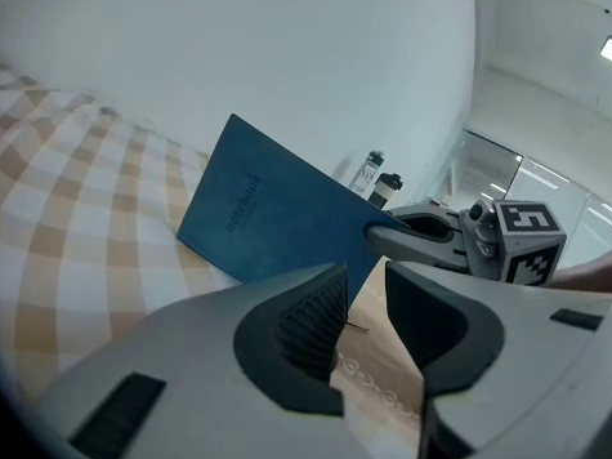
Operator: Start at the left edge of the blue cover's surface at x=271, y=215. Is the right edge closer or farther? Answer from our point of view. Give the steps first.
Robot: Normal (right, down, forward): [-0.12, 0.45, -0.88]
Result: closer
